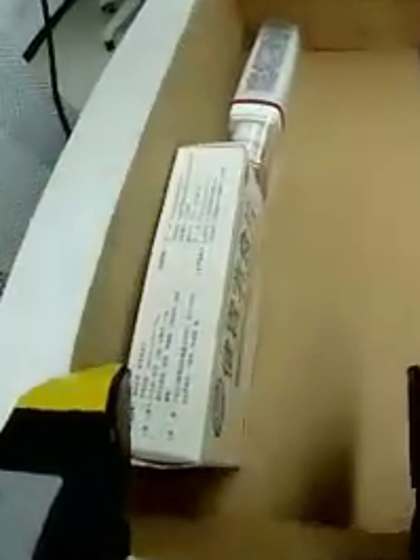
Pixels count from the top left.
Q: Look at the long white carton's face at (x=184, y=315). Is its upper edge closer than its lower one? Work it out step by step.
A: Normal (right, down, forward): x=-0.19, y=-0.40, z=-0.89
Result: no
